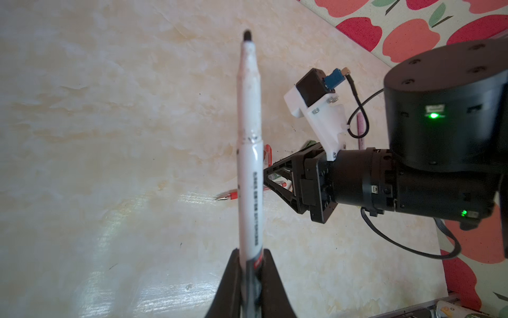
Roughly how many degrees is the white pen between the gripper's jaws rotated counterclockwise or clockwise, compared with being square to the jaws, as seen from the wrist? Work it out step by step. Ends: upper (x=248, y=30); lower (x=252, y=317)
Axis, lower to upper (right, down, forward): [-0.01, -0.98, -0.20]
Fingers: [-0.03, -0.47, 0.88]
Result: Counterclockwise by 1 degree
